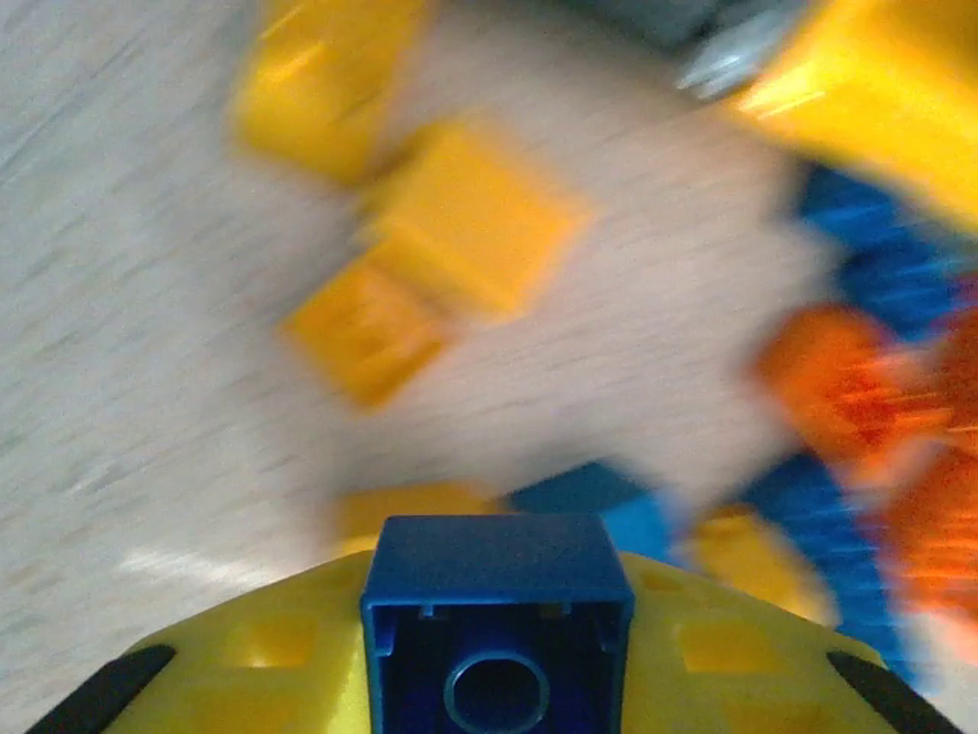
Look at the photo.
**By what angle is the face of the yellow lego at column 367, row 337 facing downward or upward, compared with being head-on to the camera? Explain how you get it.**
Normal (right, down, forward): [0.26, 0.09, -0.96]
Result: down by 2 degrees

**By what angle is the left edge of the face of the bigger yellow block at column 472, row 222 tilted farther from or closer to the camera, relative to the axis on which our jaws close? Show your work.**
Normal (right, down, forward): [0.27, 0.14, -0.95]
Line between the fingertips: [1.00, 0.00, -0.02]
Result: closer by 17 degrees

